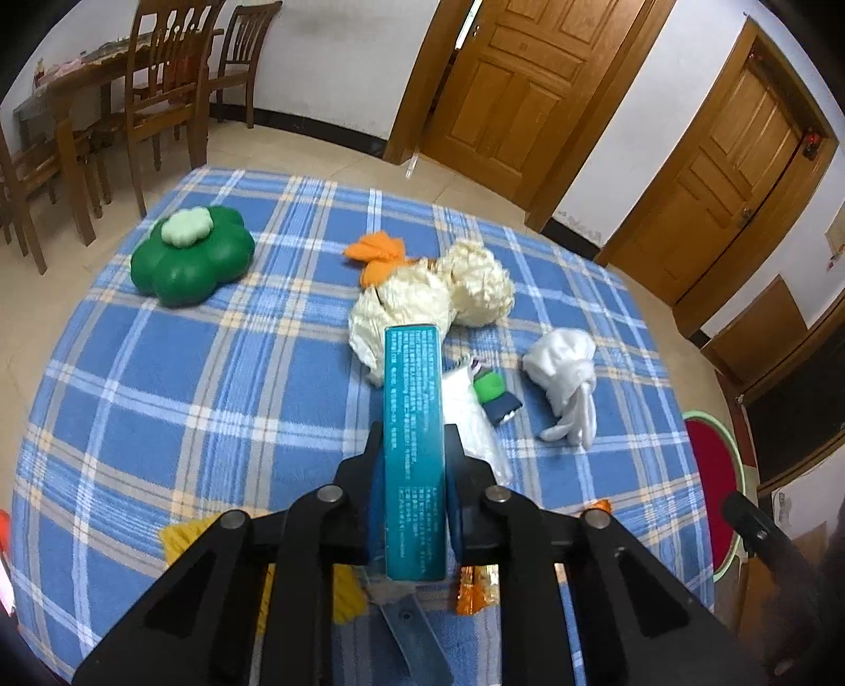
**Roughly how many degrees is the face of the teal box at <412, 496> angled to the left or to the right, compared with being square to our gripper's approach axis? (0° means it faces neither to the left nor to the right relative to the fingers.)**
1° right

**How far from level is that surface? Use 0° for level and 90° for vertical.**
18°

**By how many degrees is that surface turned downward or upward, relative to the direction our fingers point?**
44° up

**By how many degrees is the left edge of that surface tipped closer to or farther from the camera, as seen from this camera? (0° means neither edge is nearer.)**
0°

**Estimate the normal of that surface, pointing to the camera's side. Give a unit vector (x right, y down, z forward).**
[0.03, -0.49, -0.87]

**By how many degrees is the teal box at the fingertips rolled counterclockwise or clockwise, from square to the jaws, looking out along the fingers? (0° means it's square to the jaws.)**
0°

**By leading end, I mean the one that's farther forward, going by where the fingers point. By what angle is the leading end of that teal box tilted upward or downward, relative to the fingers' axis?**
48° up

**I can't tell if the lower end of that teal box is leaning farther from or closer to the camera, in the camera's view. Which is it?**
closer

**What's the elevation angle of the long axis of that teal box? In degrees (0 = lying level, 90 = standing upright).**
8°

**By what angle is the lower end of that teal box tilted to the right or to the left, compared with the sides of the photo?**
0°

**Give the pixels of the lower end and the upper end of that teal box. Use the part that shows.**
<413, 581> and <413, 324>

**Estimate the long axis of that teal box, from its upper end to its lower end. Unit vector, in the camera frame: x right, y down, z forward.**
[0.01, 0.88, -0.47]

